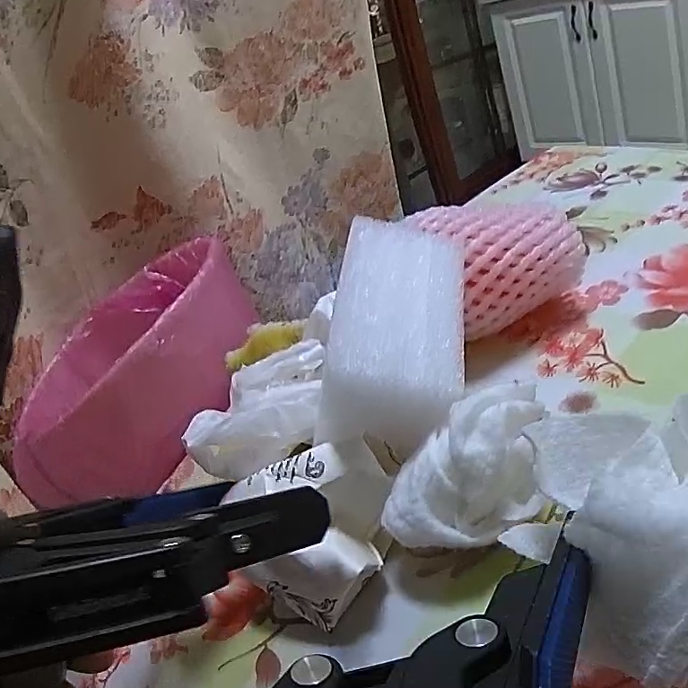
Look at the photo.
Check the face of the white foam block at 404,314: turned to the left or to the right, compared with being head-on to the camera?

to the right

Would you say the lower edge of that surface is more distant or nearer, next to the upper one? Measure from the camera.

nearer

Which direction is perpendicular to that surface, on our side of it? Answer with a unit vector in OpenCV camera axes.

x=0.09, y=-0.58, z=-0.81

